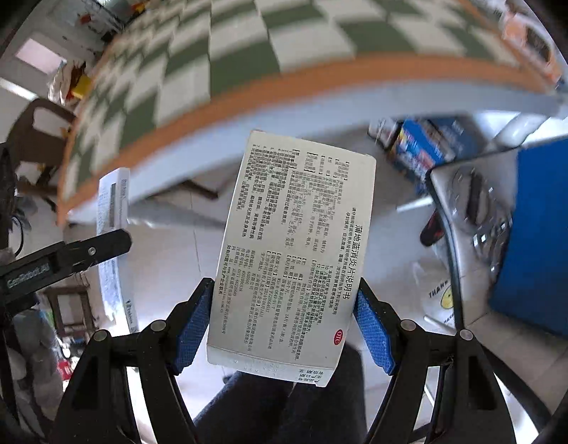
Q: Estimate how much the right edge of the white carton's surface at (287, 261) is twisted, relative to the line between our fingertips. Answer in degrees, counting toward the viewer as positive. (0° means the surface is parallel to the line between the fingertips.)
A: -1
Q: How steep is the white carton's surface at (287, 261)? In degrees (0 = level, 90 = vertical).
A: 14°.
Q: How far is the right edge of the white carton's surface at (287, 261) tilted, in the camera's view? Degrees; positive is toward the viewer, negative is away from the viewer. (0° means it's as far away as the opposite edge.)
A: -3
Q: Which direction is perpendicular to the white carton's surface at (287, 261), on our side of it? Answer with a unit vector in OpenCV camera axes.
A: x=0.03, y=-0.15, z=-0.99
